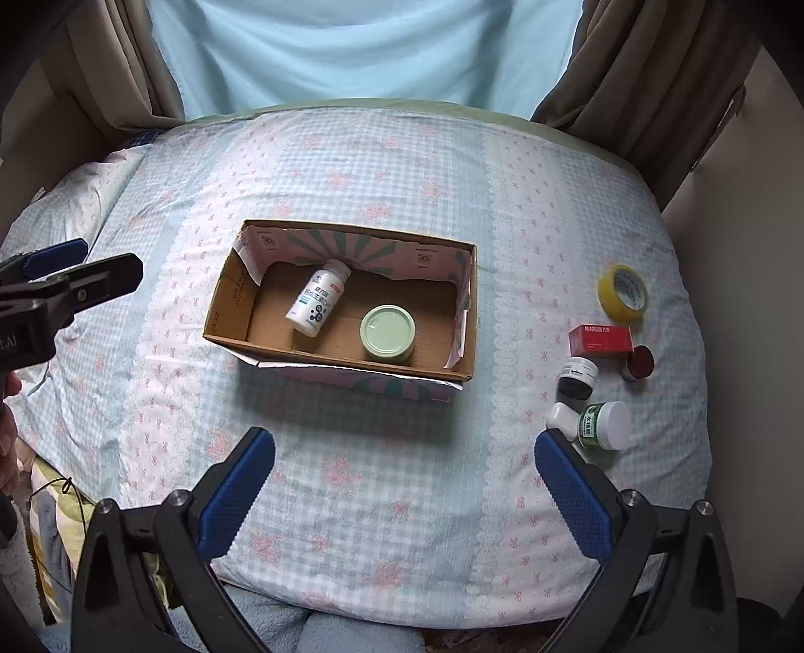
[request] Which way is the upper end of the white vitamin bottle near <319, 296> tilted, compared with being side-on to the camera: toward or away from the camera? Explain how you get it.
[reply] Ends: upper <340, 261>; lower <298, 331>
Axis, lower to upper (right, down, forward): (0.41, -0.84, 0.35)
Result: Away
